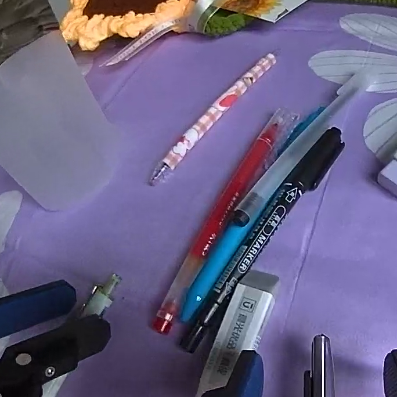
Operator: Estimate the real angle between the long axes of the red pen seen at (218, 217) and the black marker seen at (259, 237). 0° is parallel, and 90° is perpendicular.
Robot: 9 degrees
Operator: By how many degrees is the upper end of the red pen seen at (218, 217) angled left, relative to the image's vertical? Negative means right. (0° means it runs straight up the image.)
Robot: -31
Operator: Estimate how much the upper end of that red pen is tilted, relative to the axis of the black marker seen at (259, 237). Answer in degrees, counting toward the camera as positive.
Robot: -6
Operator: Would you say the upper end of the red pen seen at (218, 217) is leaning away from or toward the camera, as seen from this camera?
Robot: away from the camera
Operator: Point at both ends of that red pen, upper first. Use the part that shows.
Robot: (288, 109) and (156, 331)
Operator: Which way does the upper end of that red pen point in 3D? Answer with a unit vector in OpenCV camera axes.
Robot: [0.50, -0.77, 0.39]
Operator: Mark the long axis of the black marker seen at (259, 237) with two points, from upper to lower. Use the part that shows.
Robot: (339, 129) and (184, 349)
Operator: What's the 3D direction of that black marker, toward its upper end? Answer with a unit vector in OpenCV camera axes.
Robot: [0.60, -0.74, 0.28]
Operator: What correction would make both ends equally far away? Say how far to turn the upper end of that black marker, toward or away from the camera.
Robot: turn it toward the camera by 20 degrees
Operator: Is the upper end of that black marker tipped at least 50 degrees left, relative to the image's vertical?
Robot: no
